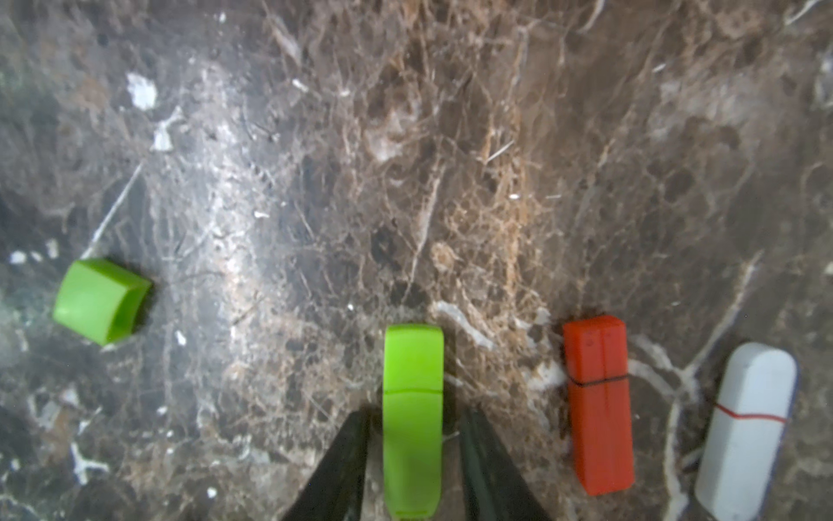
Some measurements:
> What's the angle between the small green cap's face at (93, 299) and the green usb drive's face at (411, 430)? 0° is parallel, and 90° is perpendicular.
1 deg
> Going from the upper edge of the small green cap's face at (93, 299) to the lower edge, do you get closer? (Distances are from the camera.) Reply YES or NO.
NO
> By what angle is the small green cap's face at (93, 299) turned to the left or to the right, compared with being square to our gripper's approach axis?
right by 2 deg
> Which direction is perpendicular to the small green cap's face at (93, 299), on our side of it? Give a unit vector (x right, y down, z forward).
[0.02, 0.09, -1.00]
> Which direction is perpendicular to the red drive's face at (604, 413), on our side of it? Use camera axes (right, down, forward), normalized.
[0.01, 0.14, -0.99]
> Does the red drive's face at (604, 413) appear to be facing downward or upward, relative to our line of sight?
down
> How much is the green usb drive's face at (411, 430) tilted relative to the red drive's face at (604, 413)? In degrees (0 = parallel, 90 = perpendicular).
2 deg
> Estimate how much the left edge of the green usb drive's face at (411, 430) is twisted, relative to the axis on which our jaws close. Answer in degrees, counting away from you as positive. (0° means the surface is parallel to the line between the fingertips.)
-1
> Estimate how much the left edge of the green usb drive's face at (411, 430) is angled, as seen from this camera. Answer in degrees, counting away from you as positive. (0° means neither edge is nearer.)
0
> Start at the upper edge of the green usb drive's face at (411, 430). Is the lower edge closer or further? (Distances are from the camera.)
further
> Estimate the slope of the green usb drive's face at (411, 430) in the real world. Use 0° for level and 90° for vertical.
3 deg
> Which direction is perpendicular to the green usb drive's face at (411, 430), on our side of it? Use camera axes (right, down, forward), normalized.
[0.02, 0.10, -0.99]
